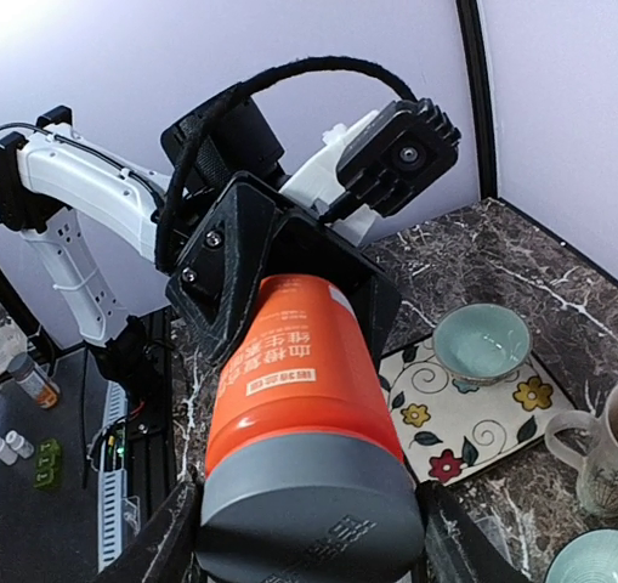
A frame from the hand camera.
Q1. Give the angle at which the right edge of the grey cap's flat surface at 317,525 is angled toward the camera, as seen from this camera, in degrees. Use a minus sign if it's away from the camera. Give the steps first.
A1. Normal (right, down, forward): x=0.03, y=0.27, z=-0.96
Result: -4

